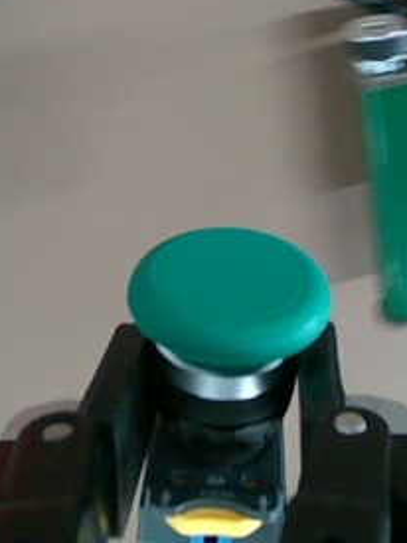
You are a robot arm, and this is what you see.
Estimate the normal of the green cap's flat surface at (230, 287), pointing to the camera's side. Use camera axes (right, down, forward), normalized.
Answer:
[-0.05, -0.75, -0.66]
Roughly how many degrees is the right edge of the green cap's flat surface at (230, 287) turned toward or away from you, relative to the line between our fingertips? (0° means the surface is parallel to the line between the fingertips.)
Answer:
1 degree away from me
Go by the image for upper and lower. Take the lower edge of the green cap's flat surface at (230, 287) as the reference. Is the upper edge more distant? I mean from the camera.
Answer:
yes
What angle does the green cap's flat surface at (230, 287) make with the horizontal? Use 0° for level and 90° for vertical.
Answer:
87 degrees
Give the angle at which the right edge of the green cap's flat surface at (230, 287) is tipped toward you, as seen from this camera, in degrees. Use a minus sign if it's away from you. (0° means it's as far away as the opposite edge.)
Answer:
3
